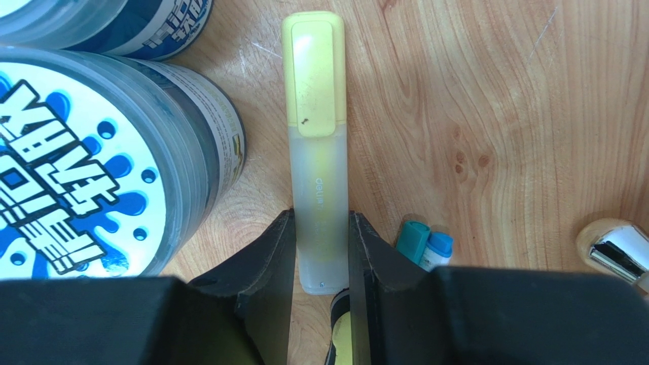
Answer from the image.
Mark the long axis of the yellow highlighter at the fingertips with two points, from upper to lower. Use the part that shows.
(313, 11) and (326, 294)
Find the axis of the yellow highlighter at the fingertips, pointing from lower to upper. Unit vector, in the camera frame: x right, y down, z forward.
x=-0.04, y=-0.94, z=-0.33
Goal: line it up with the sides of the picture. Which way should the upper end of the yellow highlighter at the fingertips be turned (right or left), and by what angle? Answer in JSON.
{"turn": "right", "degrees": 3}
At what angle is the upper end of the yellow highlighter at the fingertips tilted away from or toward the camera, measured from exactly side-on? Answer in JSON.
{"direction": "toward", "degrees": 18}
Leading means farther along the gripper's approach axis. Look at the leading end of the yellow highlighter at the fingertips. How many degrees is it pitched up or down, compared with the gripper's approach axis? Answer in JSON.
{"direction": "up", "degrees": 59}
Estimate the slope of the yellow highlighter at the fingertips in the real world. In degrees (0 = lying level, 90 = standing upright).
2 degrees
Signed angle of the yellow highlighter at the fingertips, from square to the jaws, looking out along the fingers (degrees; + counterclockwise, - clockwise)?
2
